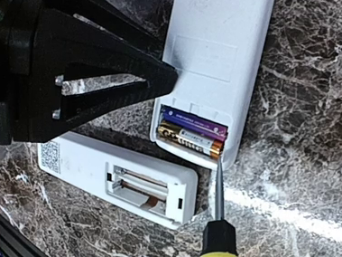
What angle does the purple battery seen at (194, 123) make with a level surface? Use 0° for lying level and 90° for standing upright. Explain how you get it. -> Ends: left (161, 111); right (226, 135)
Axis, right to left (right, down, forward): x=-0.83, y=-0.33, z=0.46
Up: x=-0.56, y=0.12, z=-0.82
Result: 3 degrees
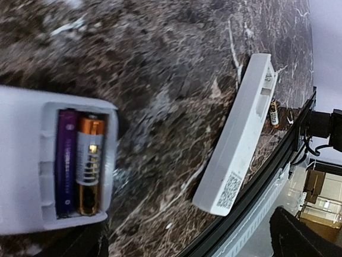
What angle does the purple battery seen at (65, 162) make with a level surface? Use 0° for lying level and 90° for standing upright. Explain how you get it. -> Ends: upper (69, 109); lower (65, 215)
Axis, lower to upper (right, down, forward): x=0.17, y=-0.98, z=-0.11
Up: x=0.67, y=0.17, z=-0.72
Result: 1 degree
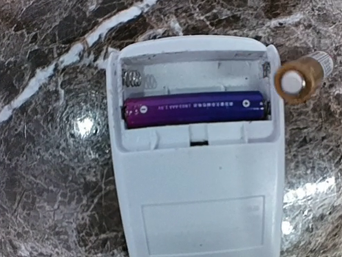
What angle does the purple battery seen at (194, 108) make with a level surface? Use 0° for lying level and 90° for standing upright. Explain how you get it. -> Ends: right (264, 104); left (124, 115)
Axis, left to right (right, down, forward): x=0.99, y=-0.09, z=-0.05
Up: x=-0.07, y=0.02, z=-1.00
Result: 1 degree
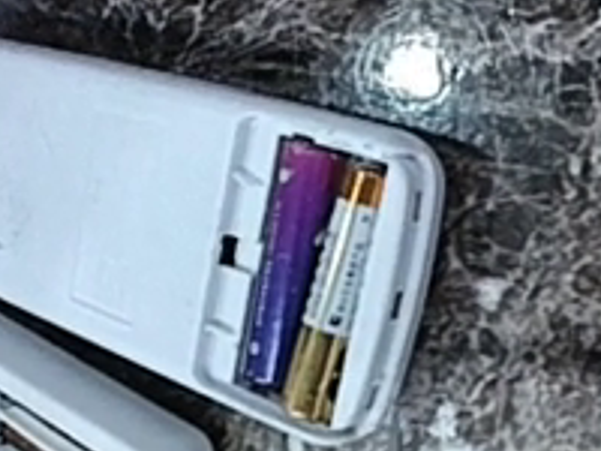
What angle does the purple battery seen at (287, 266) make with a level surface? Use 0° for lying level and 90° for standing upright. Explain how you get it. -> Ends: upper (315, 142); lower (260, 390)
Axis, lower to upper (right, down, forward): x=0.21, y=-0.96, z=-0.19
Up: x=-0.56, y=0.03, z=-0.83
Result: 0 degrees
